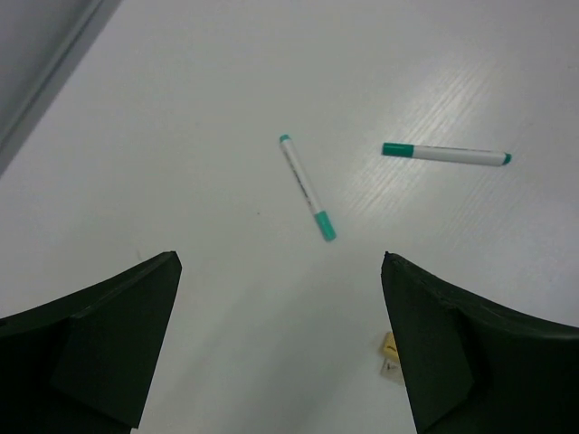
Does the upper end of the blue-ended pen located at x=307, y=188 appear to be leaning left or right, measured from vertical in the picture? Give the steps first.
Ends: upper x=281, y=135; lower x=331, y=240
Result: Left.
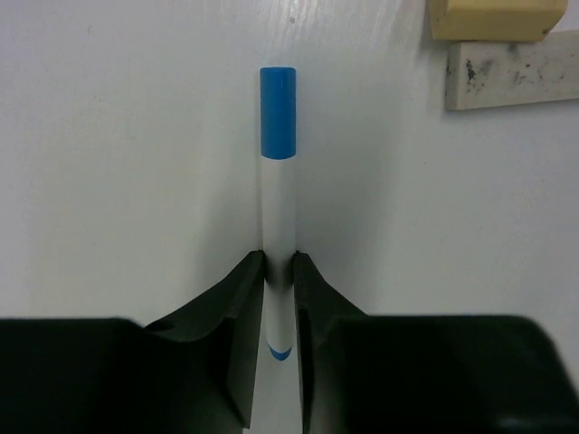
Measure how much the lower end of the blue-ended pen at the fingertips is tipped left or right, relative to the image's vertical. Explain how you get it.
Ends: lower x=281, y=360; upper x=277, y=67
Result: Right by 1°.
